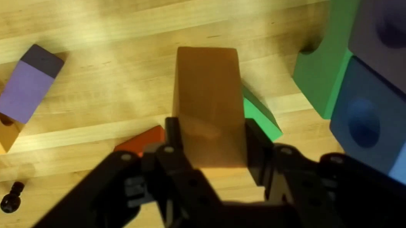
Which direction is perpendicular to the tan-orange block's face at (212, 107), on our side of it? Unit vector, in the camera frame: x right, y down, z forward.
[0.16, -0.30, -0.94]
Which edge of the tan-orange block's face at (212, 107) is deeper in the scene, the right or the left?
the right edge
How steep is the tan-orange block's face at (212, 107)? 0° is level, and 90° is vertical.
55°
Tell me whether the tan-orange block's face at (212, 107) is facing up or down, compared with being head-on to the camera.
up
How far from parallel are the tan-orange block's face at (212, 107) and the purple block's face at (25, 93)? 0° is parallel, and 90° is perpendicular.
55°
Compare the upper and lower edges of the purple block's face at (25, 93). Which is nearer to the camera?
the upper edge
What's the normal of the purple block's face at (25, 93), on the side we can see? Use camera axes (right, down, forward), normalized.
[0.11, 0.61, -0.78]
